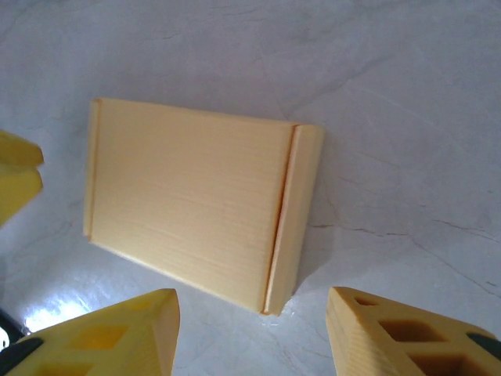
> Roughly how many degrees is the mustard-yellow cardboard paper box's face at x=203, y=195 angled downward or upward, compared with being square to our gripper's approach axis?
21° up
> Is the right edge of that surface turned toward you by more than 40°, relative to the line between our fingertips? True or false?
false
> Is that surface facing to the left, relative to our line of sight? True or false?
true
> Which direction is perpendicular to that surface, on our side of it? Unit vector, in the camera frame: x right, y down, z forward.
x=-0.45, y=0.08, z=-0.89
